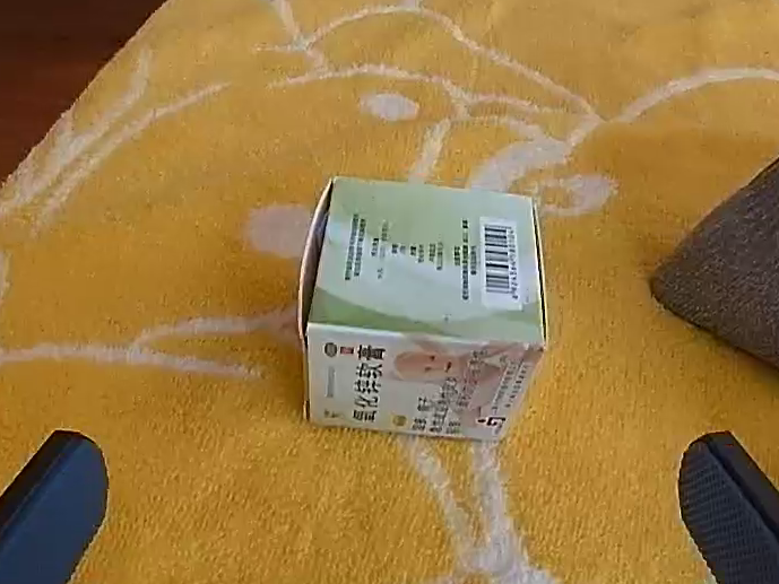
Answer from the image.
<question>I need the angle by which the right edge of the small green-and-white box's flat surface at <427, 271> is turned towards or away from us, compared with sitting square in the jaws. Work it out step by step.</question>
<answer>Normal (right, down, forward): [0.07, -0.56, -0.82]
Line between the fingertips: [1.00, 0.01, 0.01]
Result: 3° away from us</answer>
